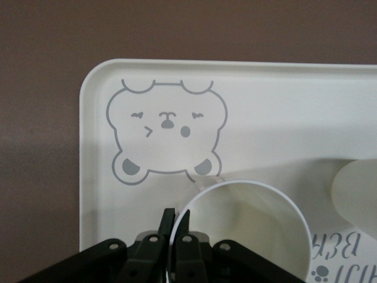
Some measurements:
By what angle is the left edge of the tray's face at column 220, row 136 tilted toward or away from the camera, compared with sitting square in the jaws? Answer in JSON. {"direction": "toward", "degrees": 3}
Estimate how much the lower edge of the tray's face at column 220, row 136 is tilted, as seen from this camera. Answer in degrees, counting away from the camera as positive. -1
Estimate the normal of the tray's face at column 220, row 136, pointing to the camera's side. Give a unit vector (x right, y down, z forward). [0.03, 0.00, -1.00]
